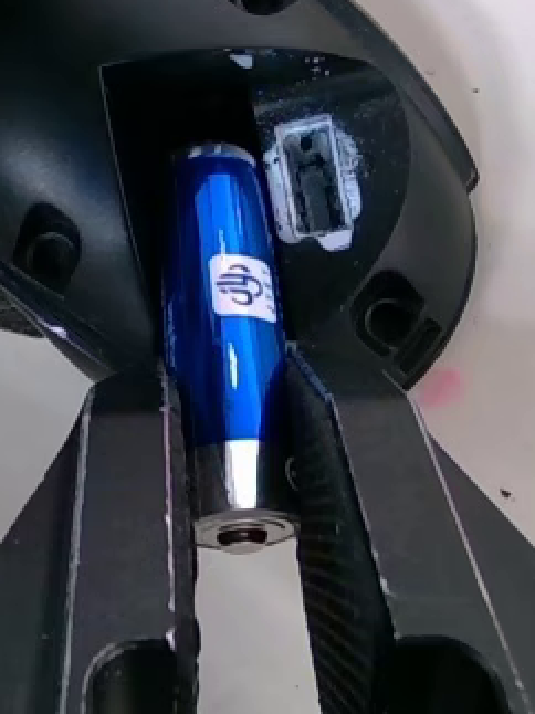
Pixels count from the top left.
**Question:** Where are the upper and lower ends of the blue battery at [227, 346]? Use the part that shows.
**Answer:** [215, 143] and [239, 551]

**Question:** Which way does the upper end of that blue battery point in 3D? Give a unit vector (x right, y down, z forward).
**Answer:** x=-0.07, y=-0.91, z=0.40

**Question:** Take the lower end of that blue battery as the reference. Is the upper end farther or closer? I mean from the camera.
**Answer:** Farther

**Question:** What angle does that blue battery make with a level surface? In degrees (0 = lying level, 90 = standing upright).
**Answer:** 13 degrees

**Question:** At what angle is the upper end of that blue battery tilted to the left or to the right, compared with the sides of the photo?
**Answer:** 3 degrees to the left

